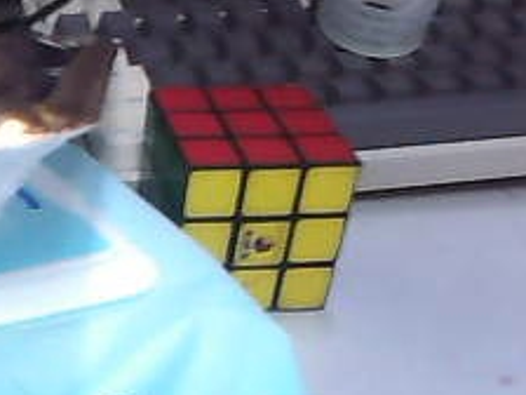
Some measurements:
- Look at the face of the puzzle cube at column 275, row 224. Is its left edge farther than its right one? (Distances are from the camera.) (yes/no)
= No
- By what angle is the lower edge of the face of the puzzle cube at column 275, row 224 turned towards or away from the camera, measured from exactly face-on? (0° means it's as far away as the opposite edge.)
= Away by 31 degrees
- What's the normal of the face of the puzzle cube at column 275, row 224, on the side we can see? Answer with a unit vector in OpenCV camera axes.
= [0.20, 0.49, -0.85]
